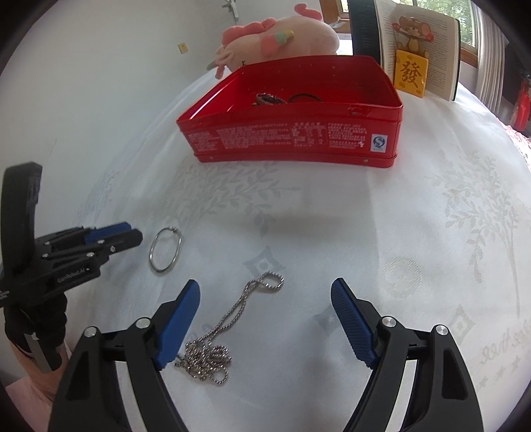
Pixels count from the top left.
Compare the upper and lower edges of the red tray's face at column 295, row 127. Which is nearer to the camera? Upper.
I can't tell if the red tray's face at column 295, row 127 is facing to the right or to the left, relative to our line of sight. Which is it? Left.
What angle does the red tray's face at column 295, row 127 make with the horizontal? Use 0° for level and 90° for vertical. 89°.
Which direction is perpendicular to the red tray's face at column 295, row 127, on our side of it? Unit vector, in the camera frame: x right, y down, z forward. (-0.30, 0.81, -0.51)
